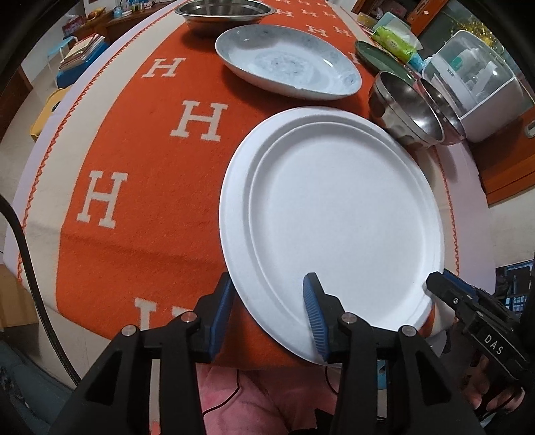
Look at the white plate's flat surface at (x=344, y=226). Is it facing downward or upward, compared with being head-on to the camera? up
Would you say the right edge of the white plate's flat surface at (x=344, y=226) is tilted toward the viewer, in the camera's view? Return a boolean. false
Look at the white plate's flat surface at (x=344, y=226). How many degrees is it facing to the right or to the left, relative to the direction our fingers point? right by 11 deg
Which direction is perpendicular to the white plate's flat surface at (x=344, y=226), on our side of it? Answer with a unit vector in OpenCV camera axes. [0.19, -0.31, -0.93]
